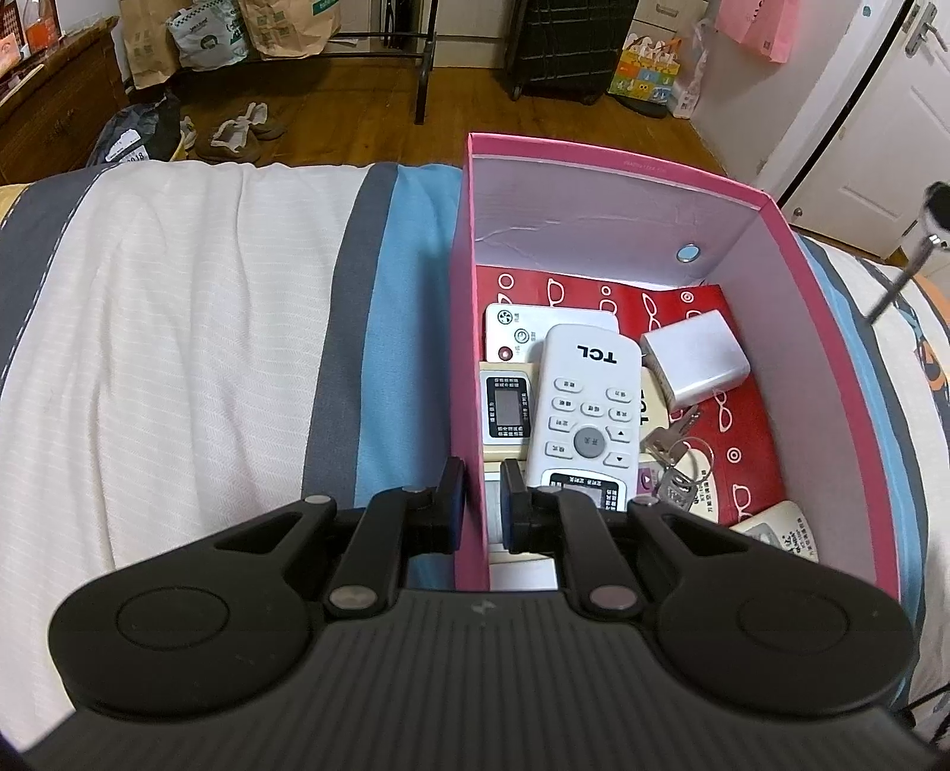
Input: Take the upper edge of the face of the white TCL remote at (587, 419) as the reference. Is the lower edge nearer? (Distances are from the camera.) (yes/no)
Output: Yes.
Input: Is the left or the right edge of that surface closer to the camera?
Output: Left.
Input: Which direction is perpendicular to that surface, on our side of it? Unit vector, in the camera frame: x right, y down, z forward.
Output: (0.09, -0.43, -0.90)
